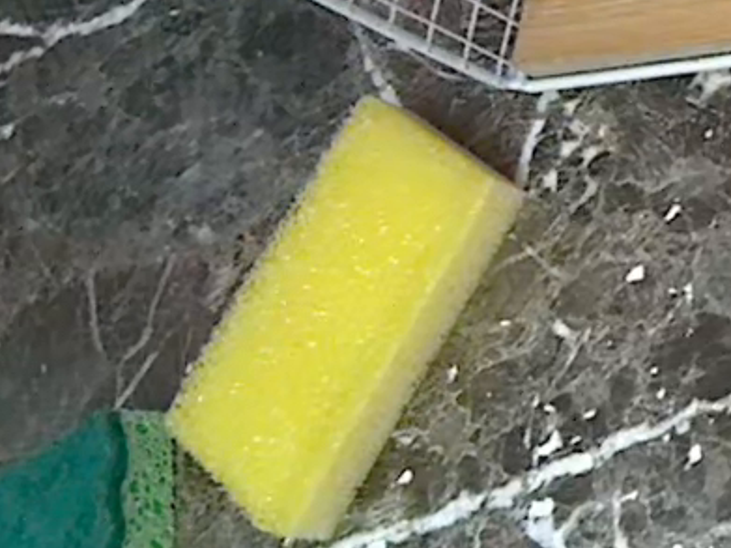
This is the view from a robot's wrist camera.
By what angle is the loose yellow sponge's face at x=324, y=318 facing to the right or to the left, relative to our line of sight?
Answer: 53 degrees left.
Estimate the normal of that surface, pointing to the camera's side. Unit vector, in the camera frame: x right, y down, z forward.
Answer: x=-0.76, y=-0.26, z=-0.59
